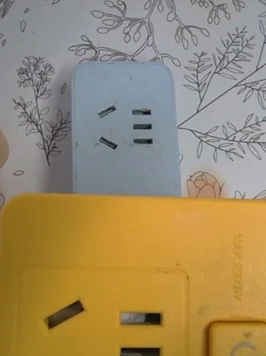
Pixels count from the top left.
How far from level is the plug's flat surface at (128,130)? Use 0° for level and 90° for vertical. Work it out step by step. Normal (right, down, forward): [0.08, -0.25, -0.96]
Up: [0.08, -0.25, -0.97]
Result: 0°
